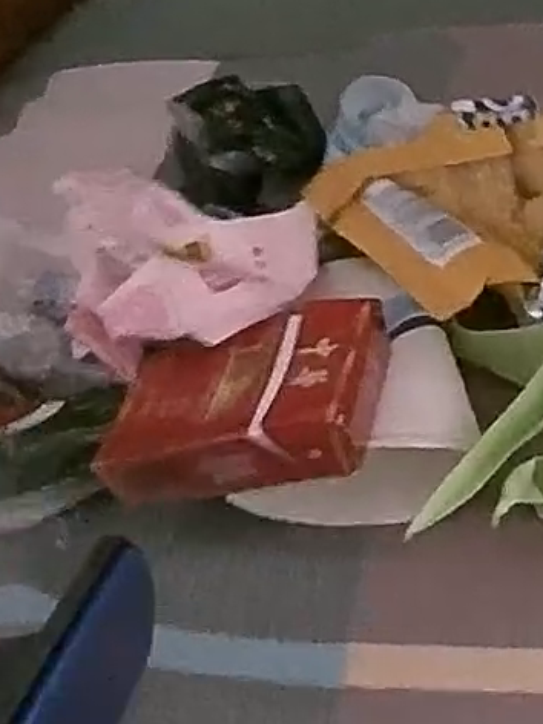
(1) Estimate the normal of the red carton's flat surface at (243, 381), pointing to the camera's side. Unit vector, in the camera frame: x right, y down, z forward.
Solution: (-0.45, -0.67, -0.58)
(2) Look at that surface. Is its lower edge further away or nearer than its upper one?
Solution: nearer
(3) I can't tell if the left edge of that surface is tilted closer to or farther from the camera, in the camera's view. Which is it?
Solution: farther from the camera
